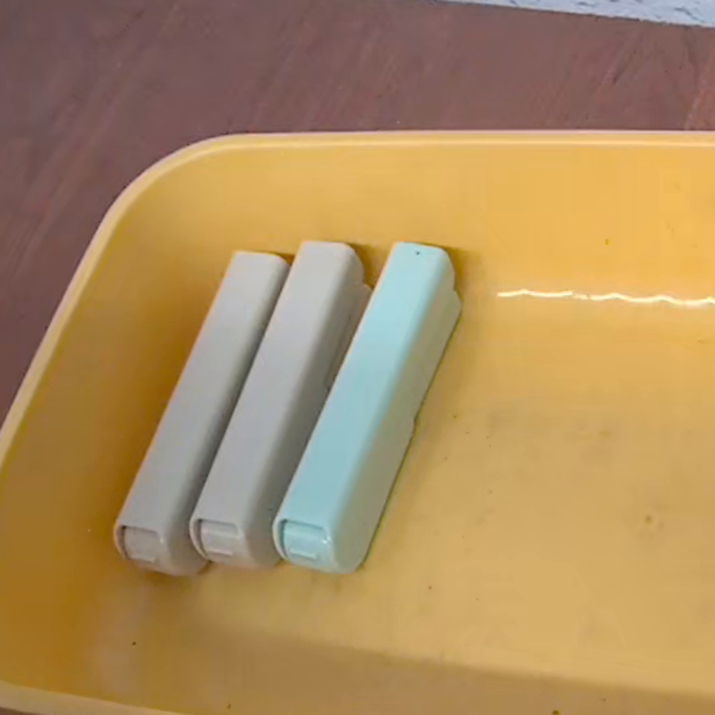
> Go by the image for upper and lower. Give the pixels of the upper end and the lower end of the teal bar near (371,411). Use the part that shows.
(433,245) and (310,570)
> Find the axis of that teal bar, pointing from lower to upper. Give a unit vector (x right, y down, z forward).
(0.36, -0.80, 0.49)
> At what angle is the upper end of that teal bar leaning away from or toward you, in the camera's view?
28° away from me.
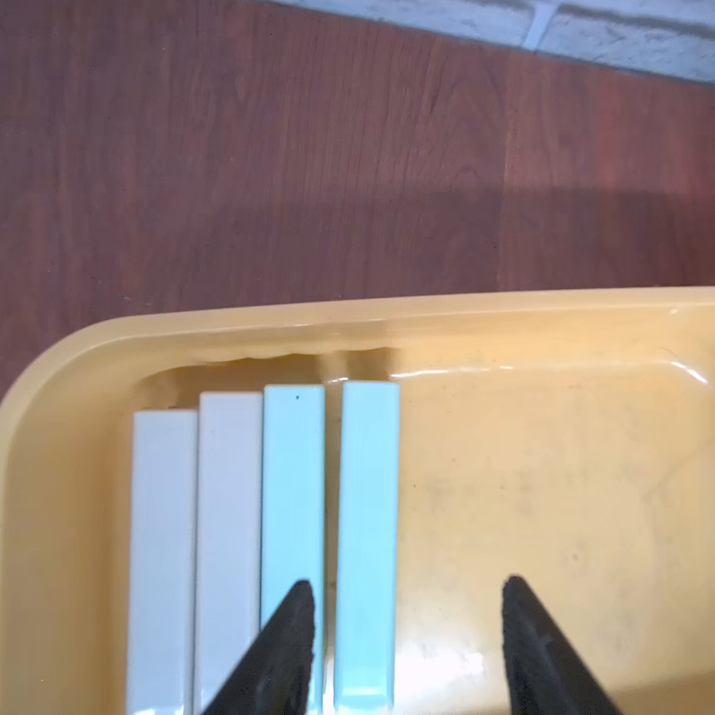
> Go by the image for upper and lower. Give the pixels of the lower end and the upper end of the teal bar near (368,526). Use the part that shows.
(364,710) and (372,382)
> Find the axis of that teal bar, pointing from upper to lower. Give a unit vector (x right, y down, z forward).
(-0.03, 1.00, -0.06)
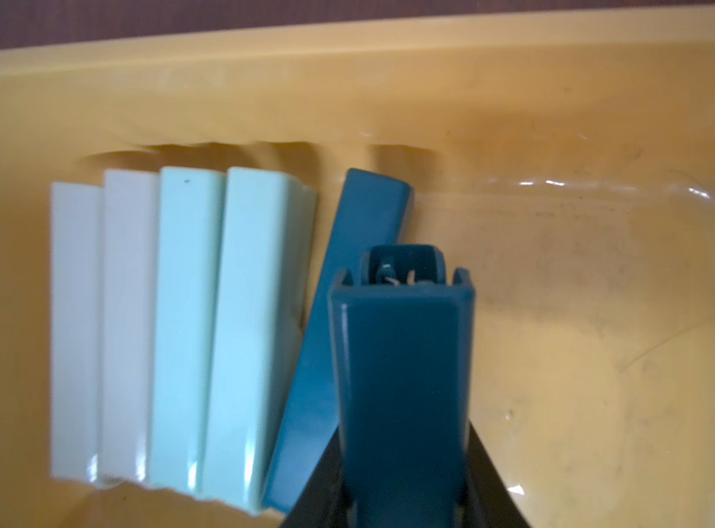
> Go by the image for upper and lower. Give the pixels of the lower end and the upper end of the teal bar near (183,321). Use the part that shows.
(173,501) and (192,167)
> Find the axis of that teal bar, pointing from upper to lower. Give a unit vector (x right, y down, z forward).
(-0.09, 0.99, 0.08)
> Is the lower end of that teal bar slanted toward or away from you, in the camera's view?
Away from me.
